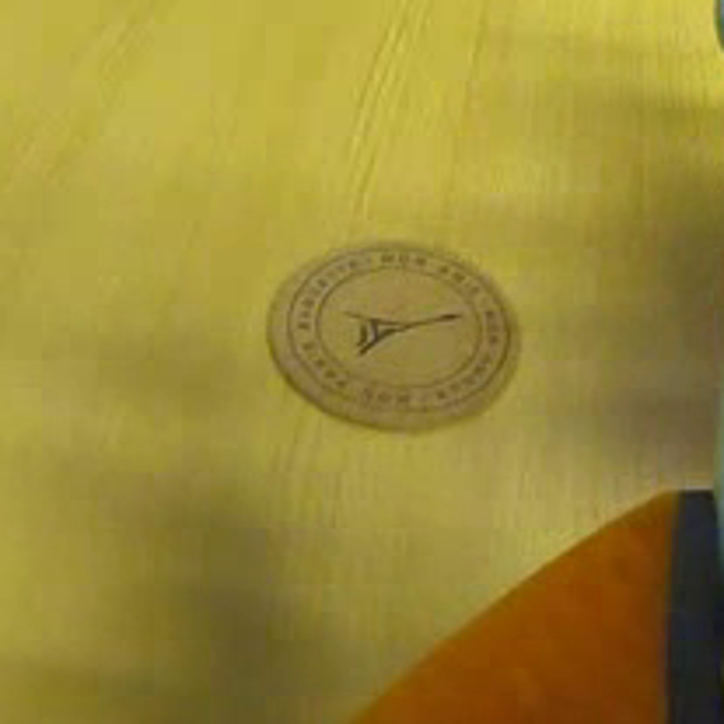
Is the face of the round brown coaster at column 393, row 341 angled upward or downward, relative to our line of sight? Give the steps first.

Normal (right, down, forward): [0.02, -0.57, -0.82]
Result: up

